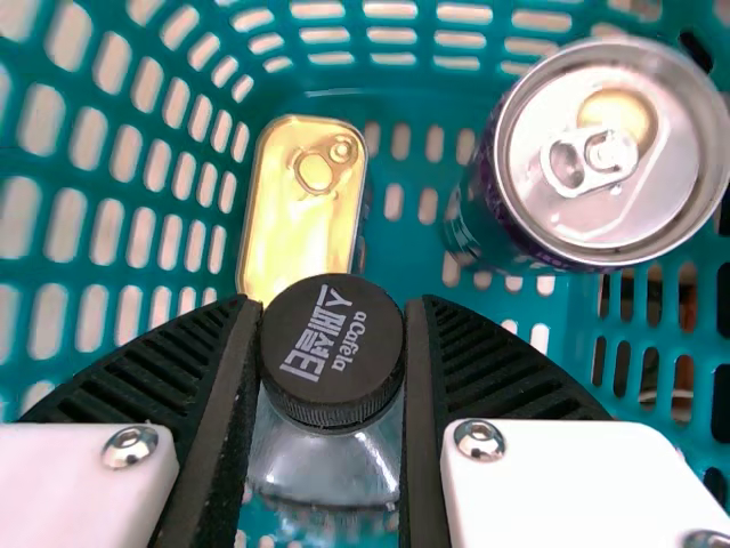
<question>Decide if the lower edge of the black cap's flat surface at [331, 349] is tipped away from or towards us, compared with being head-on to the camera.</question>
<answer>towards</answer>
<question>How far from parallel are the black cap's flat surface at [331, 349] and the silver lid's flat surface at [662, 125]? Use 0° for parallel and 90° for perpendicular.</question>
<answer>36 degrees</answer>
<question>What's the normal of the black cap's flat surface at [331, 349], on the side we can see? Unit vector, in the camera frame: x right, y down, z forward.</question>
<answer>[-0.02, -0.58, -0.81]</answer>
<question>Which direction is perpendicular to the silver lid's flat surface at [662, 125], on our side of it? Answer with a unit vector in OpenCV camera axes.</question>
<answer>[-0.10, 0.01, -0.99]</answer>
